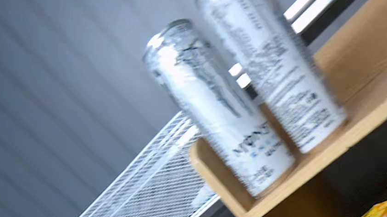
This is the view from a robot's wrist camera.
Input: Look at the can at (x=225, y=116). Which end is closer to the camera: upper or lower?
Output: the lower end
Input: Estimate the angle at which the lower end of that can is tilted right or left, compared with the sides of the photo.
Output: right by 37 degrees
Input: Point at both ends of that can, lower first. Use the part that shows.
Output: (x=276, y=183) and (x=160, y=30)
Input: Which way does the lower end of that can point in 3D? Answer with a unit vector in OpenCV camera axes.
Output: (0.61, 0.76, -0.21)
